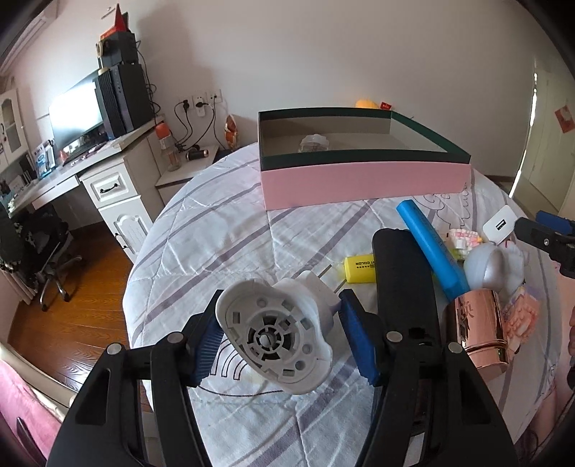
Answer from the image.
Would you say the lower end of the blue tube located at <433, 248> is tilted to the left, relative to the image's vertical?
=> no
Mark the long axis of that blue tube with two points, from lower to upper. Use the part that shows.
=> <460, 297> and <402, 201>
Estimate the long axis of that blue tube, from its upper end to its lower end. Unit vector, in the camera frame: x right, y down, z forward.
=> (0.40, 0.81, -0.43)
